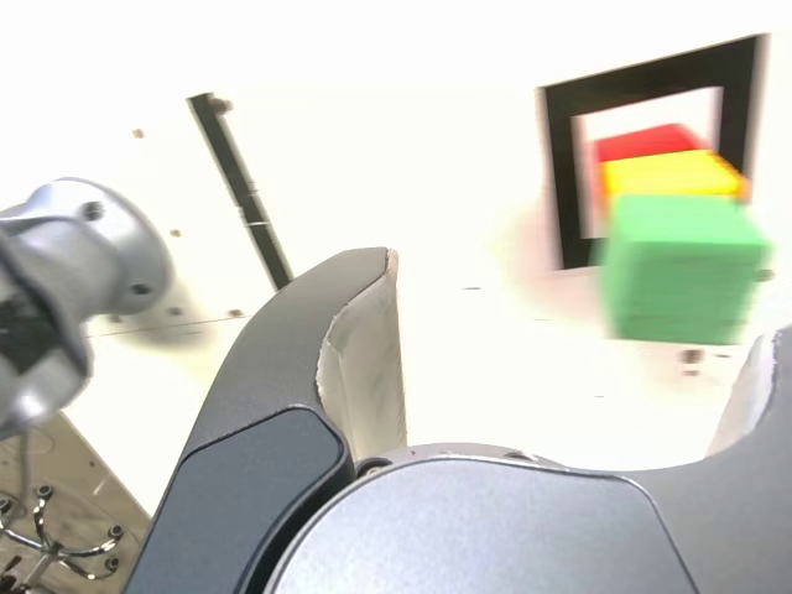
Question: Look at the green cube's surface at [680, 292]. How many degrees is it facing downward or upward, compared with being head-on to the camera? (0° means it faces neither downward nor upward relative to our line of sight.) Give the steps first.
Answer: Normal (right, down, forward): [-0.20, 0.53, -0.82]
Result: 33° down.

